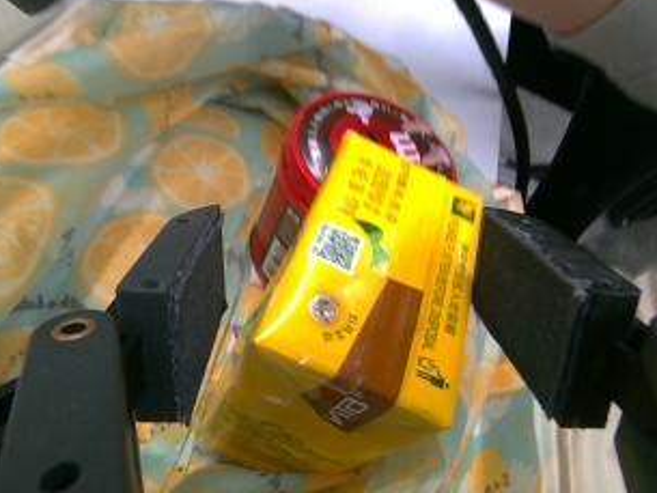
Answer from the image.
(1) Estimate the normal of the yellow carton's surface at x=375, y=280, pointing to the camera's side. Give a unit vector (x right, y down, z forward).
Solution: [0.33, -0.50, -0.80]
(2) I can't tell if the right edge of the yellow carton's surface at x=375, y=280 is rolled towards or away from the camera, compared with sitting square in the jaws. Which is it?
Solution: away from the camera
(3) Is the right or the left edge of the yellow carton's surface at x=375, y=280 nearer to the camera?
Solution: the left edge
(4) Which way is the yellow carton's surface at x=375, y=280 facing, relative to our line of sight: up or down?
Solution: up
